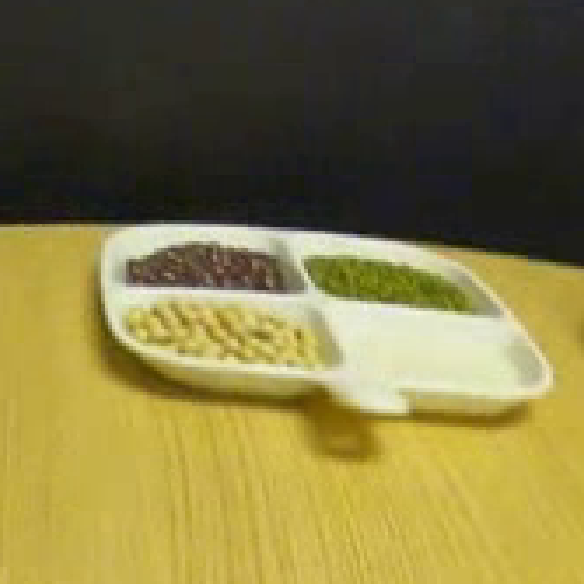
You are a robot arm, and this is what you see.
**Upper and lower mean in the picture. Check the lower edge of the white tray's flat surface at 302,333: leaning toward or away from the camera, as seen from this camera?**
toward the camera

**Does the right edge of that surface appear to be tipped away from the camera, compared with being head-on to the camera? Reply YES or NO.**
YES

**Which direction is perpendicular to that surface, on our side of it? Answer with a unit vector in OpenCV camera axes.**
x=0.07, y=-0.91, z=-0.40

